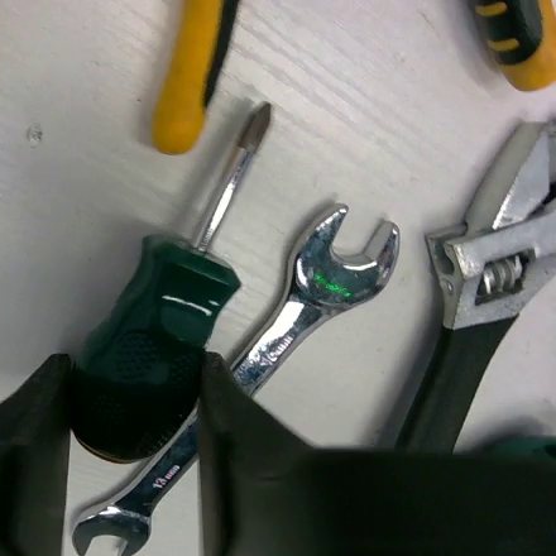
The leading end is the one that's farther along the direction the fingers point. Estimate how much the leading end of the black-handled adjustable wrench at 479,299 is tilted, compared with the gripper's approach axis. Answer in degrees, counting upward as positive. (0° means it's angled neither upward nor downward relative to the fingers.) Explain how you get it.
Ends: upper 532,121; lower 430,460
Axis, lower to upper (right, down, forward): x=0.13, y=-0.95, z=-0.27
Fingers: x=-0.16, y=-0.73, z=0.66
Result: 60

